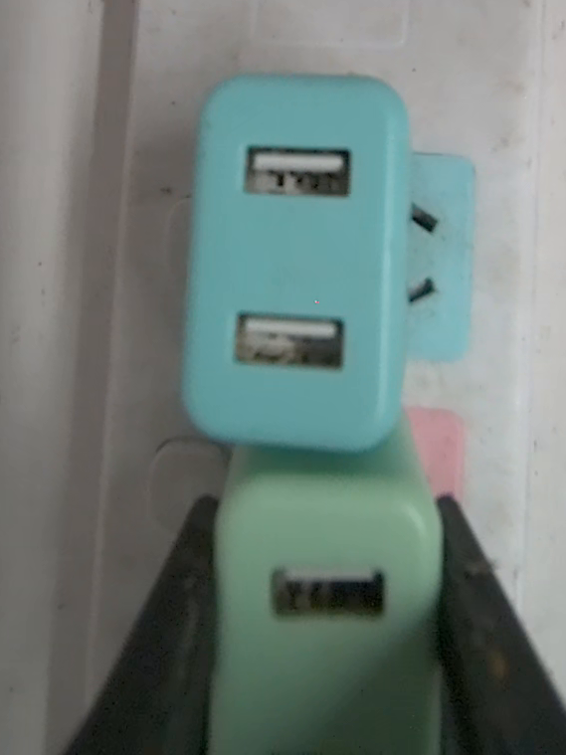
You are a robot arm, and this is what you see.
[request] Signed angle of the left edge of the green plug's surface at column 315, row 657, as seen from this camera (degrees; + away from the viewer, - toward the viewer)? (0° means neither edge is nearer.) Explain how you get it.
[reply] Normal (right, down, forward): x=-0.08, y=0.29, z=-0.95
Result: 3
